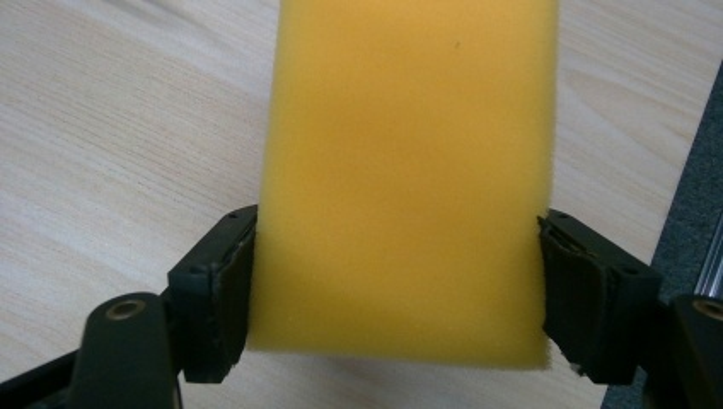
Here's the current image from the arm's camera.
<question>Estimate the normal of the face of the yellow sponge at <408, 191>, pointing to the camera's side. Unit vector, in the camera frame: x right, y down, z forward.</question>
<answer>[0.02, -0.07, -1.00]</answer>
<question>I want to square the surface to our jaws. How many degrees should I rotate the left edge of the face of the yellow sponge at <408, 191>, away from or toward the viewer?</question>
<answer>0 deg.</answer>
